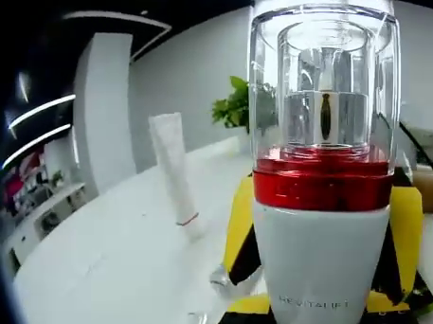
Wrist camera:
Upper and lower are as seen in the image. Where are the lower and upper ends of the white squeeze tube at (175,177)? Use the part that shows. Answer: (195,239) and (163,113)
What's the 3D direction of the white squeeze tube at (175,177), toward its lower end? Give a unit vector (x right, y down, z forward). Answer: (0.21, 0.97, 0.15)
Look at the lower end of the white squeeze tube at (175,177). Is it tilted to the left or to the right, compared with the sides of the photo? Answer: to the right
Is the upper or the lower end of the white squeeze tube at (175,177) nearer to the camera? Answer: the upper end
